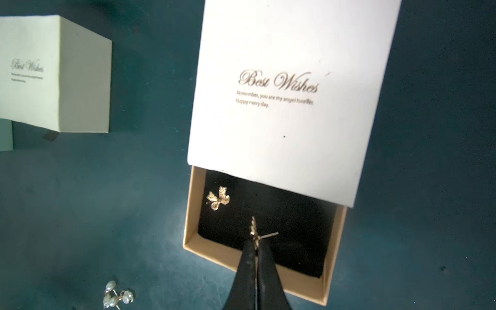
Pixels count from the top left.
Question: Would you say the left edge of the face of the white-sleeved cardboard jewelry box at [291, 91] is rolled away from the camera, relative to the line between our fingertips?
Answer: Yes

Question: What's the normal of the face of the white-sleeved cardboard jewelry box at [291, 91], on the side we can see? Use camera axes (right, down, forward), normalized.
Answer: (-0.27, 0.06, -0.96)

